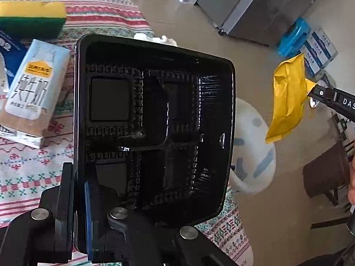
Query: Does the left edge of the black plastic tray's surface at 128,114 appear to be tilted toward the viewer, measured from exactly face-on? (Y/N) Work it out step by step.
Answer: Normal (right, down, forward): (0.63, 0.14, -0.77)
Result: Y
